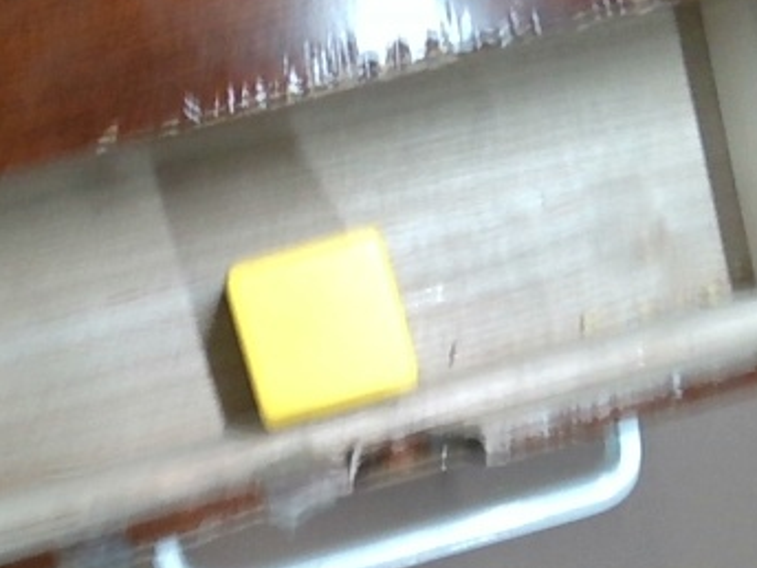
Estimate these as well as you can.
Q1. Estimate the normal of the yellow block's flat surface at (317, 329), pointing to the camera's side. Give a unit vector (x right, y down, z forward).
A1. x=0.17, y=-0.08, z=-0.98

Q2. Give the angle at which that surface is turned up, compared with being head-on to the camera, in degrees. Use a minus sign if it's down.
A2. 1

